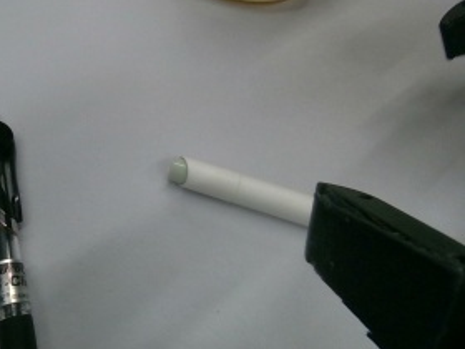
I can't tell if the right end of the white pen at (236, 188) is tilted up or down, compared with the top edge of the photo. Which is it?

down

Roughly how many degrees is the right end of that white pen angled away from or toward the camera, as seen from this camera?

14° away from the camera

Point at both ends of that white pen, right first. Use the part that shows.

(312, 213) and (169, 167)

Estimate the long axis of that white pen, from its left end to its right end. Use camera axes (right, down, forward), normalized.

(0.93, 0.31, 0.21)

